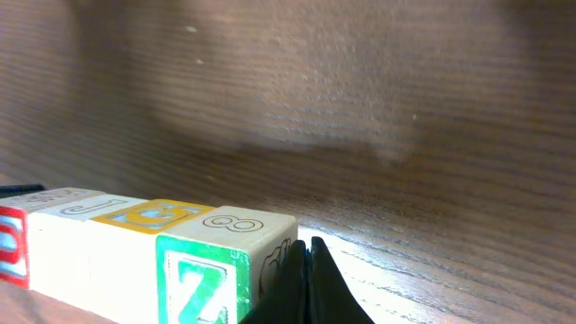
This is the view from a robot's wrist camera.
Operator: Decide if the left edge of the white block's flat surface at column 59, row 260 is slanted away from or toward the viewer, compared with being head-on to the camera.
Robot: Away from the viewer.
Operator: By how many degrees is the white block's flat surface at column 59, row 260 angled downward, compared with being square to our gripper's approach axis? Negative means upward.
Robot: -18
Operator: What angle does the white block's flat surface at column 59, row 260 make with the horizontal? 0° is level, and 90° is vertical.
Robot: 7 degrees.
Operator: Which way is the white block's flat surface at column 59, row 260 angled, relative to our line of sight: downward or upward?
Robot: Downward.
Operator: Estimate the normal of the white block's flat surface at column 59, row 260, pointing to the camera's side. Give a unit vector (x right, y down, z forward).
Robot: (-0.38, 0.13, -0.92)
